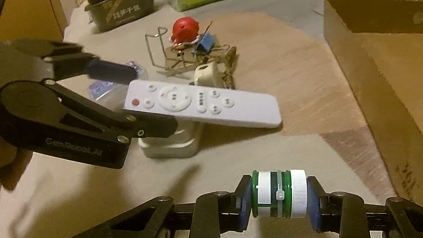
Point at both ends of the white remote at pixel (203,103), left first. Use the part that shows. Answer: (125,93) and (282,114)
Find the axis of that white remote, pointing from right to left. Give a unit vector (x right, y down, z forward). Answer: [-0.98, -0.12, -0.15]
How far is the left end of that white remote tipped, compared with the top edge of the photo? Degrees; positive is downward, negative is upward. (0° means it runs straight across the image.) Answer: -8
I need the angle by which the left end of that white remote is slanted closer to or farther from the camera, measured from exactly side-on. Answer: Closer to the camera by 7°
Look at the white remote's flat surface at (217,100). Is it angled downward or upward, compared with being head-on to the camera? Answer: Upward
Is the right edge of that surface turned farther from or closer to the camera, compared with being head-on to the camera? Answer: Farther from the camera
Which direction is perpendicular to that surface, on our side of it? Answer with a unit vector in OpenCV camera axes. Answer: [0.20, -0.55, -0.81]
